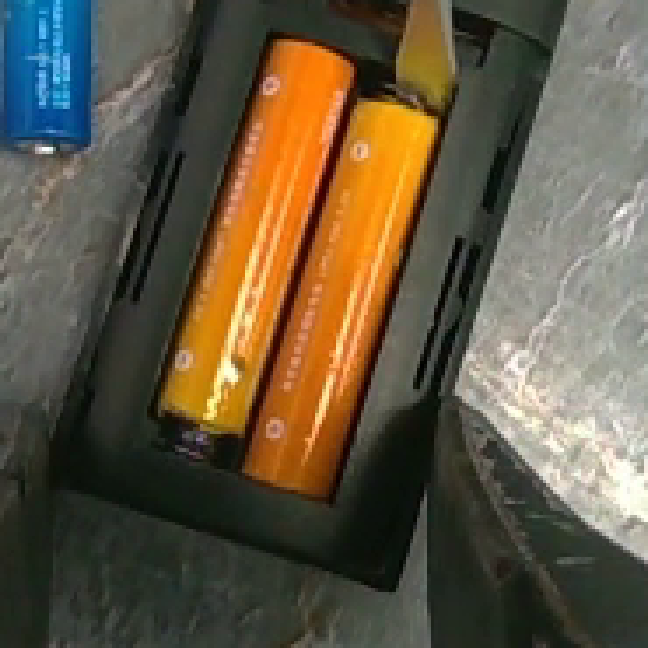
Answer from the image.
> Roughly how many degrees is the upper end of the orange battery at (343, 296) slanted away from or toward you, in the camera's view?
Away from me by 5 degrees
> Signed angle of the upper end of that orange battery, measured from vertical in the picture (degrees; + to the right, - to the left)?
16
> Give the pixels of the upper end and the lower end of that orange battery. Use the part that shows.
(400, 101) and (287, 490)
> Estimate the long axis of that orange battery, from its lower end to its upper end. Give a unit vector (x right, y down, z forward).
(0.28, -0.96, 0.07)
